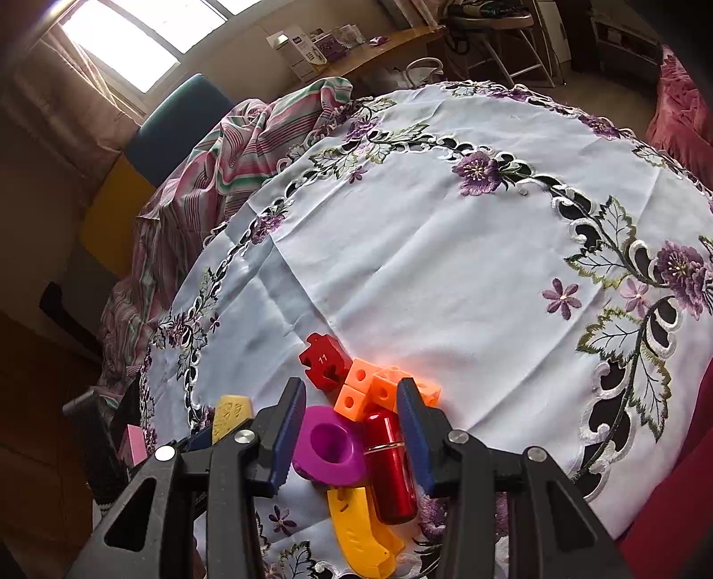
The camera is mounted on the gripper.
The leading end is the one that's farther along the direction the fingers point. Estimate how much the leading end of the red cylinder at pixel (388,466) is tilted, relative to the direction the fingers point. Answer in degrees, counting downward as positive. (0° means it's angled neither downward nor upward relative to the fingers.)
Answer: -40
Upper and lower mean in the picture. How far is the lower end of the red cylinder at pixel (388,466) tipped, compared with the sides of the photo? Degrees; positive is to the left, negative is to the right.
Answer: -10
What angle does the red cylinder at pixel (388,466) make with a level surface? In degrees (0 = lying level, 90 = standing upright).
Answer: 4 deg
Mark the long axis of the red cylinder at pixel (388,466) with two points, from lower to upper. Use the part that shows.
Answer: (398,524) and (378,408)
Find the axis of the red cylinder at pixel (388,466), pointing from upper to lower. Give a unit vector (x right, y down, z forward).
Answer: [0.15, 0.76, -0.63]
